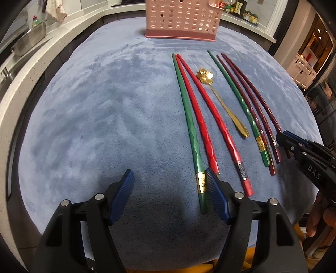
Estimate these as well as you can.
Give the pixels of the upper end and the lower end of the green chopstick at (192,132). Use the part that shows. (173,53) and (204,212)
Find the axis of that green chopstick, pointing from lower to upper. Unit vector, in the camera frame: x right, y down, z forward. [-0.10, -0.91, 0.41]
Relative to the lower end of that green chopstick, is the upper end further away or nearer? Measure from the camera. Further away.
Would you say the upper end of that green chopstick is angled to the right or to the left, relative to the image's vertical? Left.
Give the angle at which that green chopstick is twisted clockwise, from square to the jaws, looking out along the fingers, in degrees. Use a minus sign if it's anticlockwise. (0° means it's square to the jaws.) -8
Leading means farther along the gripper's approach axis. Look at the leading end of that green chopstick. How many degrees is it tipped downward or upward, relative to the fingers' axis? Up by 50 degrees.
